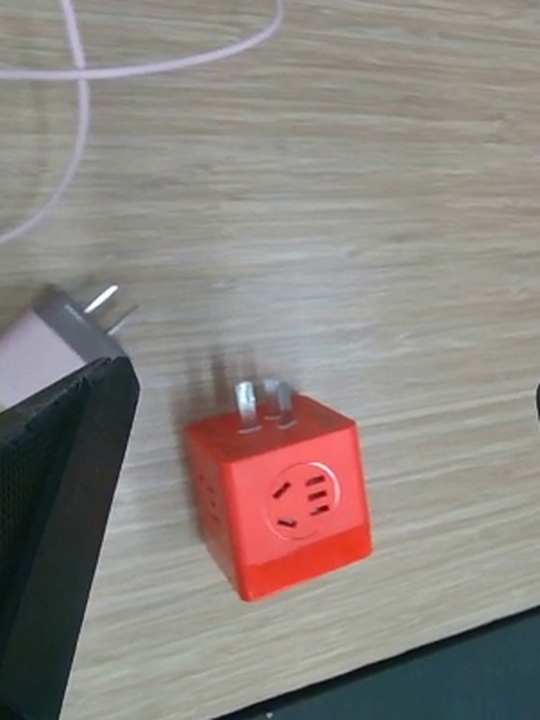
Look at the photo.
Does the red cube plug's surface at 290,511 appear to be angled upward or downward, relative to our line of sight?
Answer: down
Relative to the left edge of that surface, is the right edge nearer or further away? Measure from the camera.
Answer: further away
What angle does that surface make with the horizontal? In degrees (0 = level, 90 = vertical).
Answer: 1 deg
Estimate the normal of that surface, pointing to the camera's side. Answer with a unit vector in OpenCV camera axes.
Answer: (0.34, 0.15, -0.93)
